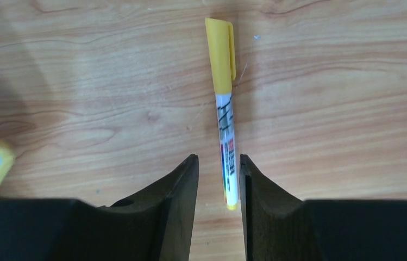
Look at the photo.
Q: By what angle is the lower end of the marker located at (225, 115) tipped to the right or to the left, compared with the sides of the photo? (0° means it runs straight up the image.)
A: 3 deg right.
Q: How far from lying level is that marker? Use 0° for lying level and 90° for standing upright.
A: 1 deg.
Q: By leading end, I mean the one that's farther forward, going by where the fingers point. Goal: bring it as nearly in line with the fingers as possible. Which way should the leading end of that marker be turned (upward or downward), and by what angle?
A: Turn it 69 deg down.
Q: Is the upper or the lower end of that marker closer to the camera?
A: Upper.
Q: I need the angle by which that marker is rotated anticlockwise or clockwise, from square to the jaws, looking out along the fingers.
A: 3 deg anticlockwise.
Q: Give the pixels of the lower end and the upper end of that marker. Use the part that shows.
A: (230, 209) and (220, 17)
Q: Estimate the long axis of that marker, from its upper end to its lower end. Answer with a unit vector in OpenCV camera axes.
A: x=0.09, y=0.87, z=0.48
